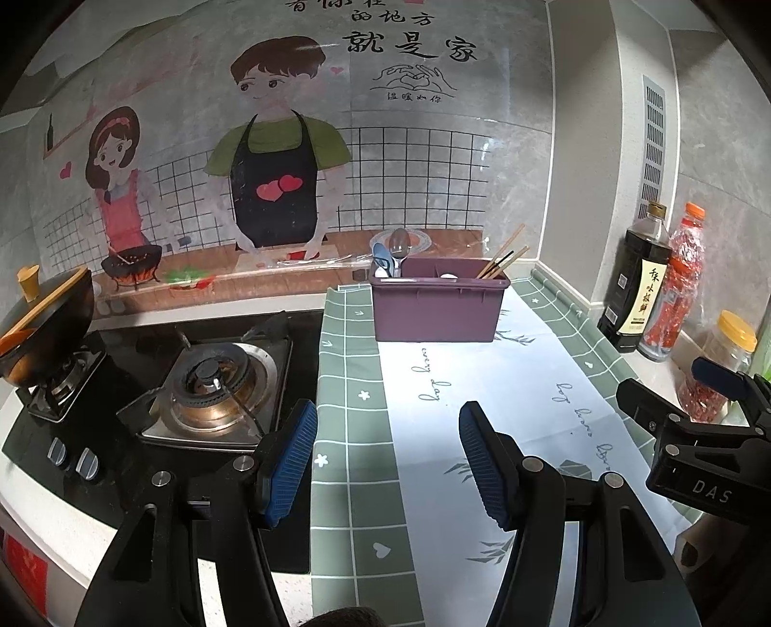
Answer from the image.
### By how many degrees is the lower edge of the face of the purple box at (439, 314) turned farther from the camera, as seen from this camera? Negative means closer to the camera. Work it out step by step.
Normal (right, down, forward): x=-0.04, y=0.55, z=-0.84
Result: 33

